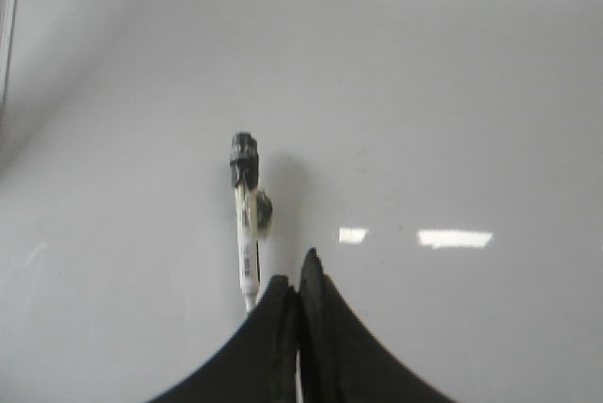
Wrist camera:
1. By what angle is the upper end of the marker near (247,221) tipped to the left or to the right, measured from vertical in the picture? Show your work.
Ends: upper (244,133); lower (249,312)
Result: left by 2 degrees
